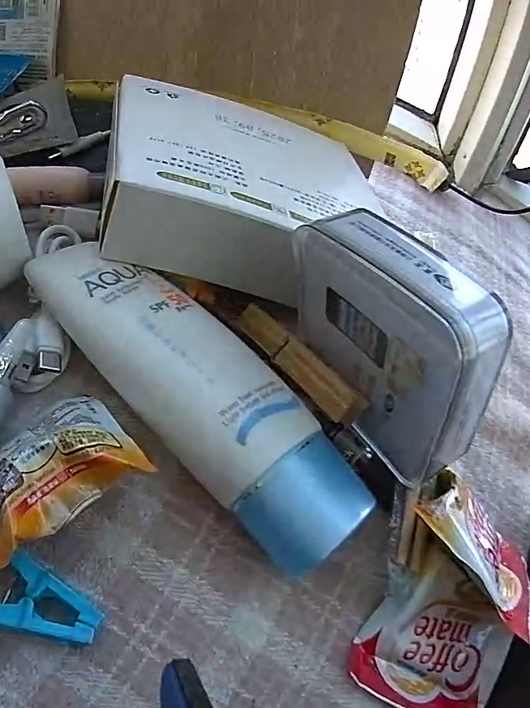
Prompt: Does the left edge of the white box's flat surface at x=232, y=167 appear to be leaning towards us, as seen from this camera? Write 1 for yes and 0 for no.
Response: 1

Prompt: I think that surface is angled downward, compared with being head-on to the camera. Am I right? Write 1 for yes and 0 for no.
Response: 0

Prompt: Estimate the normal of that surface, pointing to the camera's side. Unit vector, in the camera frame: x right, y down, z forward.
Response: x=0.45, y=-0.59, z=-0.66

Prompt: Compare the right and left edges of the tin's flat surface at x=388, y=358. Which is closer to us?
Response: the right edge

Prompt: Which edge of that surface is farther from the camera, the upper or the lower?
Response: the lower edge

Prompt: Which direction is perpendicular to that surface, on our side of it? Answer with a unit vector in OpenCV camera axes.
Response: x=-0.82, y=0.41, z=-0.41

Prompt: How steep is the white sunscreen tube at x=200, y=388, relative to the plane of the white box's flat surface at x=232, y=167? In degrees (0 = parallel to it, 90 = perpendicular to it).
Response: 6 degrees

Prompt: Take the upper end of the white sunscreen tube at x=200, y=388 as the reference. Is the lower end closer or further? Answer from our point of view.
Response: closer

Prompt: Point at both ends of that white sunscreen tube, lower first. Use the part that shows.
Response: x=337, y=547 and x=46, y=246

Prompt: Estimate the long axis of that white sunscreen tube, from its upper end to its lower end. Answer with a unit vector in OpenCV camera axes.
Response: x=0.69, y=0.67, z=-0.29

